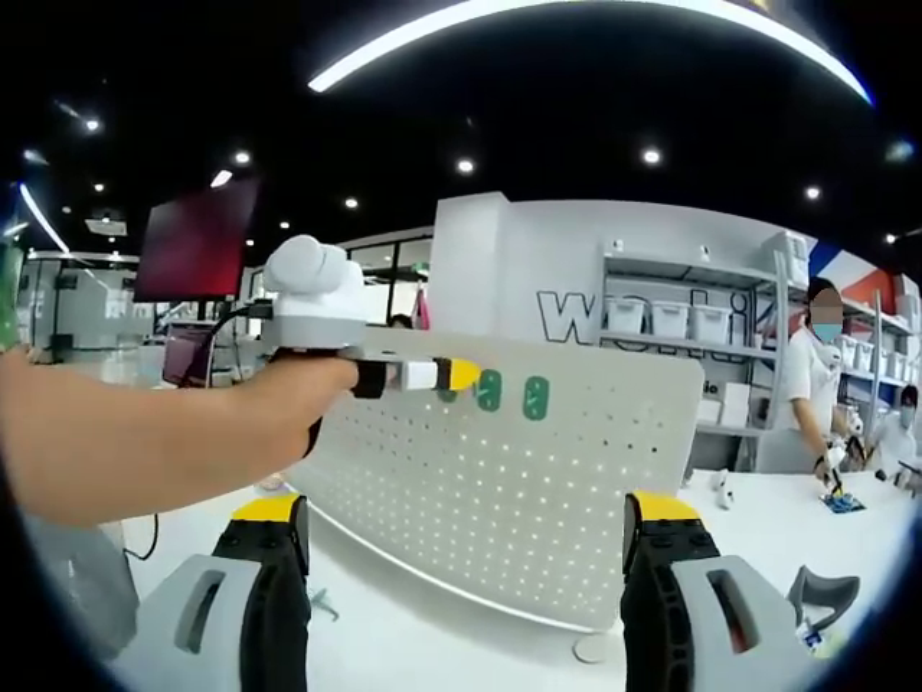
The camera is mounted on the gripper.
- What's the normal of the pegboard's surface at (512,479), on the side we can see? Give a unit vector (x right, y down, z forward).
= [-0.49, -0.01, -0.87]
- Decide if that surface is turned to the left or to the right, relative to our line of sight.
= left
